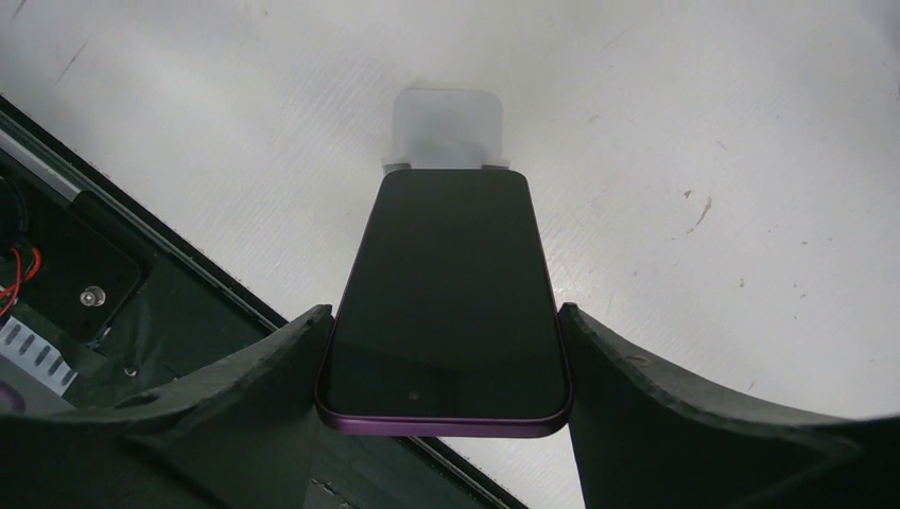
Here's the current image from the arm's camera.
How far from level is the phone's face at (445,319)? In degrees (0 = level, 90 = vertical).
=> 63°
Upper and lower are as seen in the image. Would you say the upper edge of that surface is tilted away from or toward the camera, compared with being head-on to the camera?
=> away from the camera
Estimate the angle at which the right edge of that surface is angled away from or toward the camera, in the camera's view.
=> 1° toward the camera
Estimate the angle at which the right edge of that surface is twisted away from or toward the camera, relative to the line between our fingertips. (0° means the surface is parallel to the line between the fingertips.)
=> 0°
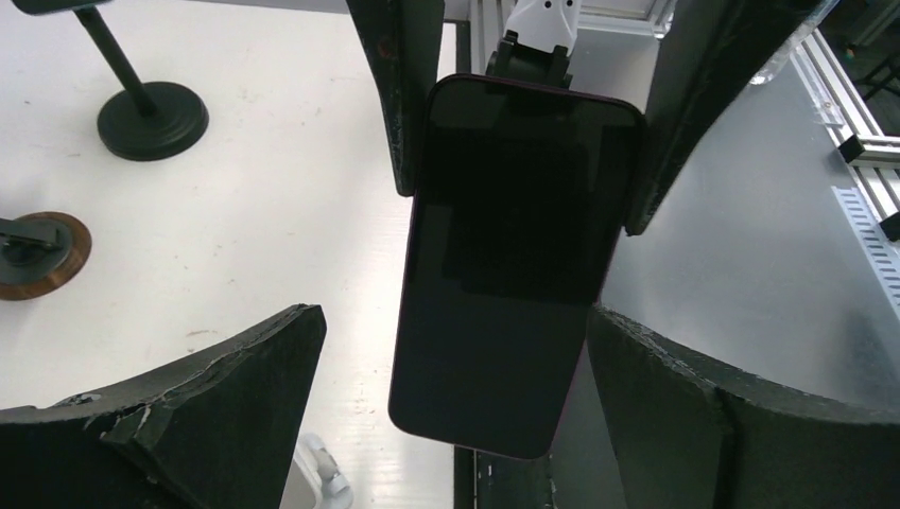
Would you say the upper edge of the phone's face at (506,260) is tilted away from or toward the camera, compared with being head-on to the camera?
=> toward the camera
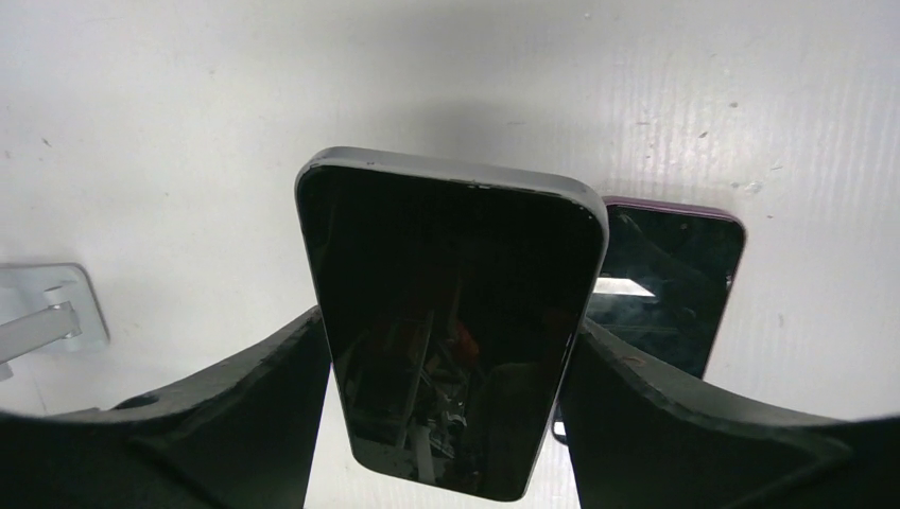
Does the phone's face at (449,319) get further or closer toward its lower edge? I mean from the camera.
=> further
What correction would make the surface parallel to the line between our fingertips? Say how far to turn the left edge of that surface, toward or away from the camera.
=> turn it 9° toward the camera
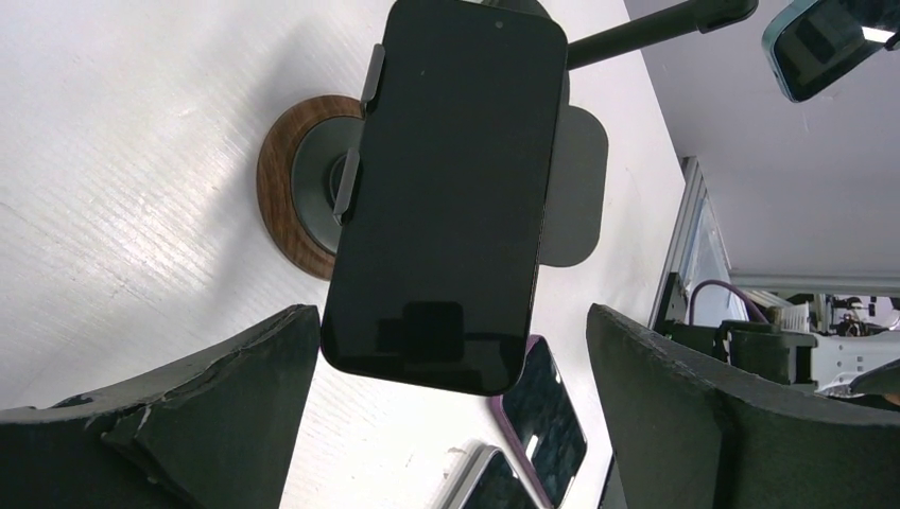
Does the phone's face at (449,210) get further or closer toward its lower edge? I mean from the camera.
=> closer
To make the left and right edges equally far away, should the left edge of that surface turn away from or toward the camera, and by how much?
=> turn it 4° away from the camera
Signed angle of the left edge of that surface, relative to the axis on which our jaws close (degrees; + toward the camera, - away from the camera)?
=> 5
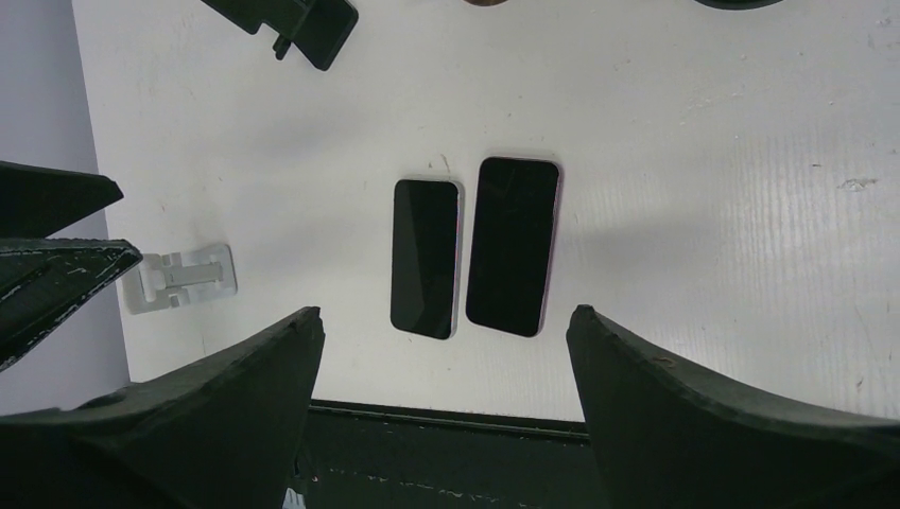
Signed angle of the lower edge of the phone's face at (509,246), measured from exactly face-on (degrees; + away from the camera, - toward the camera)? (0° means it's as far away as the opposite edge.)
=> 6
